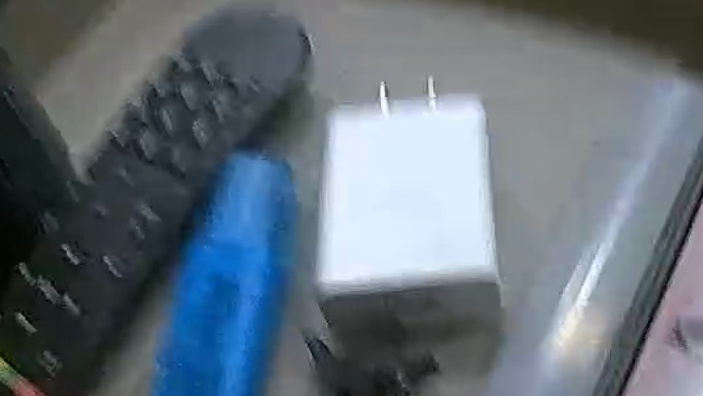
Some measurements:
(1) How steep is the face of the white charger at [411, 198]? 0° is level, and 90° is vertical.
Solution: 3 degrees
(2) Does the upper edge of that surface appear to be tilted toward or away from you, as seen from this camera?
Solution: away from me
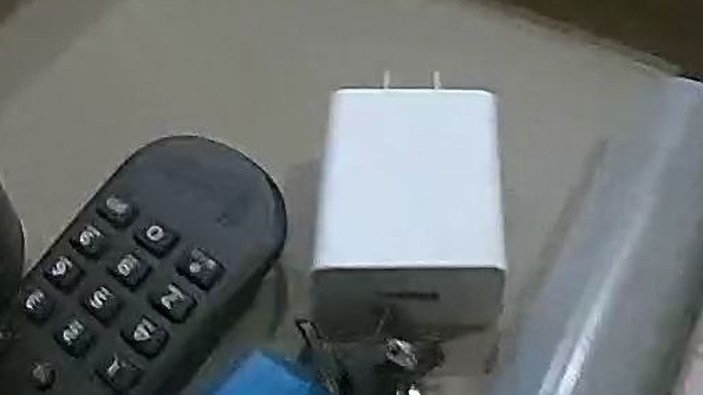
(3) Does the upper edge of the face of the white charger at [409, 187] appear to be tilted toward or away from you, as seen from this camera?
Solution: away from me
